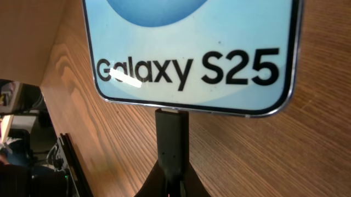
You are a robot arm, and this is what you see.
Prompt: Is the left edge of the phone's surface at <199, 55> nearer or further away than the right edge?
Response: Further away

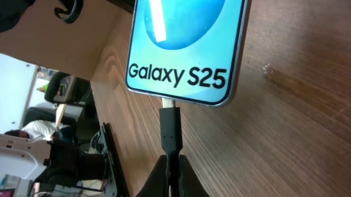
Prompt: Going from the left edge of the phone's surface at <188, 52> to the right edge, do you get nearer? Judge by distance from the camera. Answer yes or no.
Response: Yes

